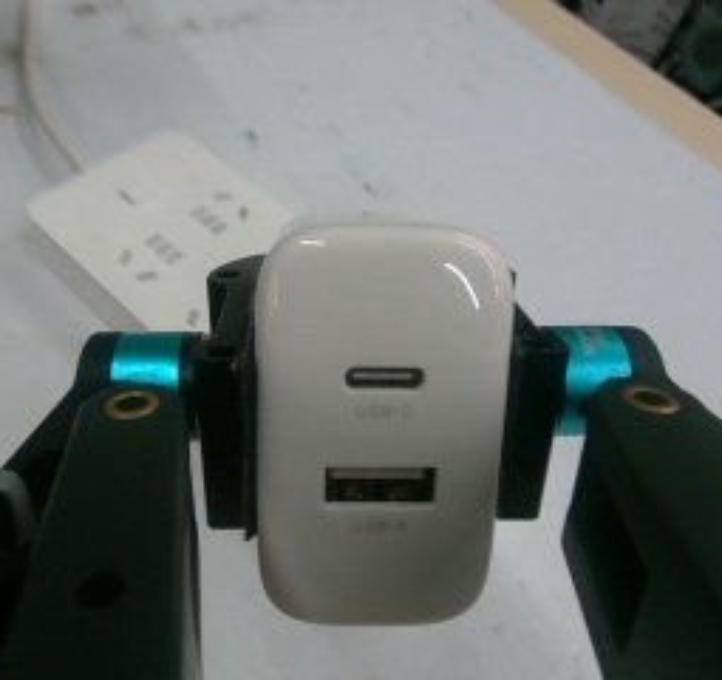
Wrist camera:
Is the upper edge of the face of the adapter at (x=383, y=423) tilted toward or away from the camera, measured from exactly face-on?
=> toward
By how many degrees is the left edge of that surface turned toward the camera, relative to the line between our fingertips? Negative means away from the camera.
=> -1
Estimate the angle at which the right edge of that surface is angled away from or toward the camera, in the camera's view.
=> away by 7°
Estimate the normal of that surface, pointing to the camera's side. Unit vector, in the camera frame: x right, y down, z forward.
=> x=0.08, y=0.18, z=-0.98
